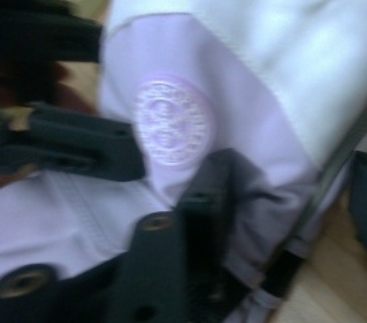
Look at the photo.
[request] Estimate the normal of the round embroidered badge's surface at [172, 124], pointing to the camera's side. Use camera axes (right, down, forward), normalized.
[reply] [-0.24, 0.32, -0.92]
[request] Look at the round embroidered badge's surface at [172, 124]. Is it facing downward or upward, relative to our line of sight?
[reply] downward
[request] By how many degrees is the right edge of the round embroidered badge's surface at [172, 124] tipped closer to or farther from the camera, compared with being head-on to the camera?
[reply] 16 deg closer to the camera
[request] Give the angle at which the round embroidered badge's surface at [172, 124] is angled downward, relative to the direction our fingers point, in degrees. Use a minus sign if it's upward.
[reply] 0
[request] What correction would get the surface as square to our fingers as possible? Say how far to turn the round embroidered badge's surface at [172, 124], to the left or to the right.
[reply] 0 deg
